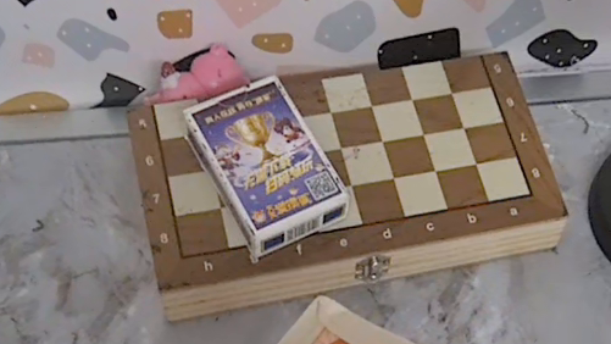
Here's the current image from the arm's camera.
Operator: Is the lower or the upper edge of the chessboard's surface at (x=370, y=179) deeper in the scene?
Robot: upper
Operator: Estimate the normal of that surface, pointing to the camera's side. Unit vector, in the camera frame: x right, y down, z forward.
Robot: (0.01, -0.63, -0.78)
